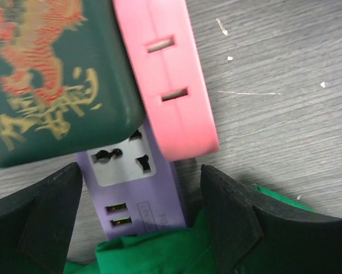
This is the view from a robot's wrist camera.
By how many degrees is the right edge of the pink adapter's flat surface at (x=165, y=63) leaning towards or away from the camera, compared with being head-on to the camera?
4° towards

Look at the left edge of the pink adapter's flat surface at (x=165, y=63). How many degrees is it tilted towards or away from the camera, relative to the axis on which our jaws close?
9° away

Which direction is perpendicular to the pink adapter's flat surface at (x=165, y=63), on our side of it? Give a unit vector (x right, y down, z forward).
[-0.05, 0.33, -0.94]

